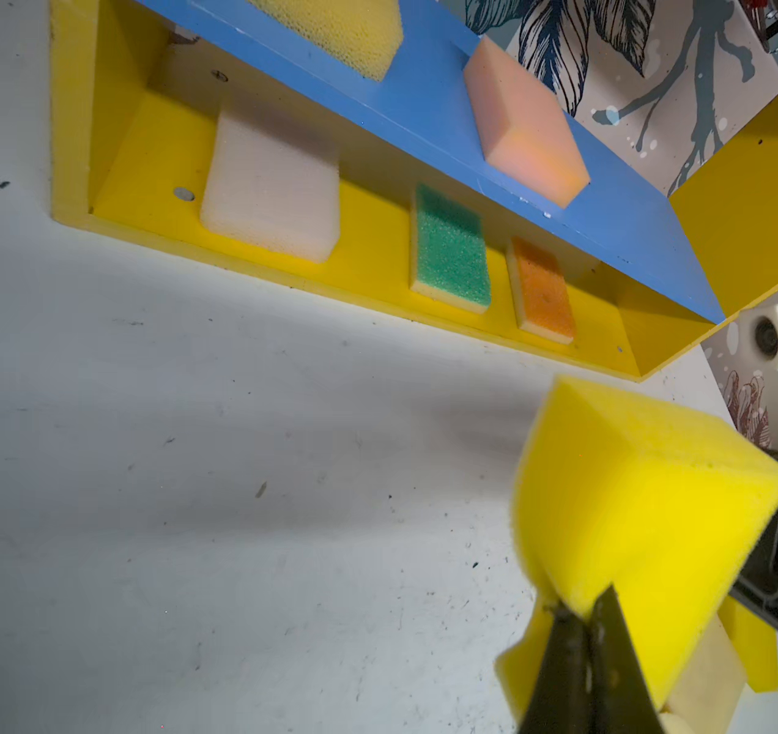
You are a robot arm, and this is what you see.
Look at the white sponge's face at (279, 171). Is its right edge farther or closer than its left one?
farther

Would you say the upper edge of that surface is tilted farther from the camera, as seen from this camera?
yes

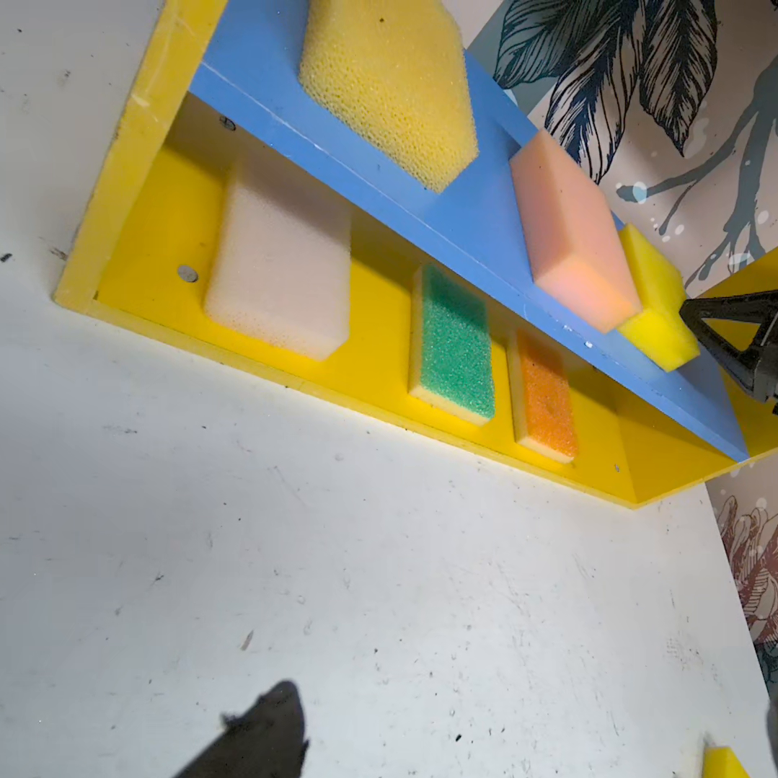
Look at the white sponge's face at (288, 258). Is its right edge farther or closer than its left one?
farther

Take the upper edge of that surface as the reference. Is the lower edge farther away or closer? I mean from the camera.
closer

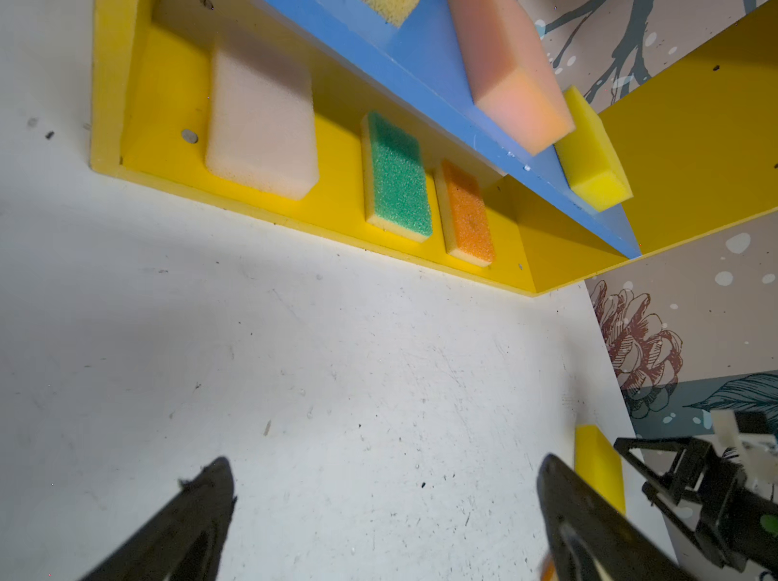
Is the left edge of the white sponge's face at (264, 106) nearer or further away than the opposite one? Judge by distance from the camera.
nearer

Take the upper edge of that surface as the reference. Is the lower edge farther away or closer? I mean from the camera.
closer

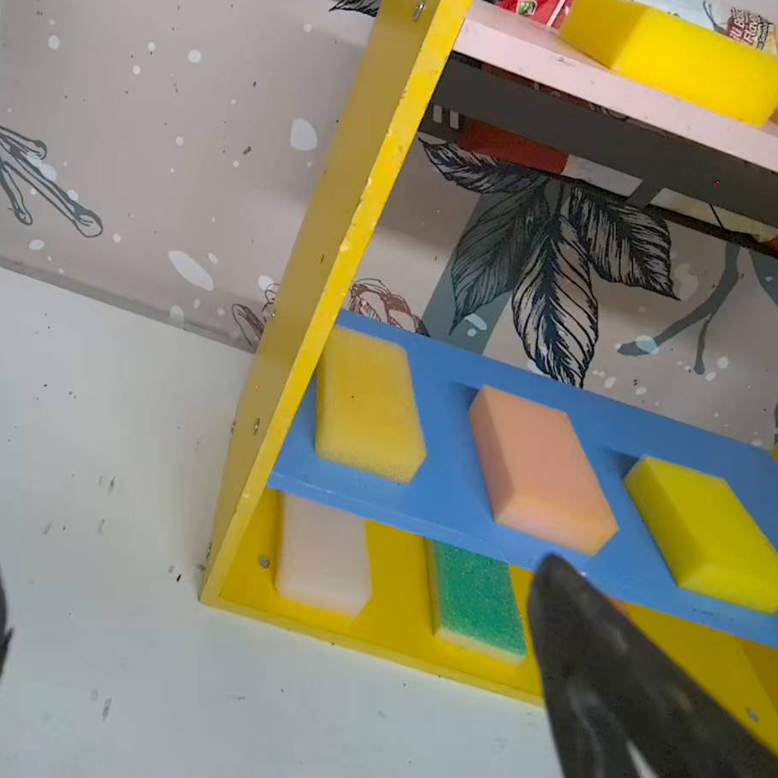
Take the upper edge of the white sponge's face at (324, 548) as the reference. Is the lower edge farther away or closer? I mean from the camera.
closer

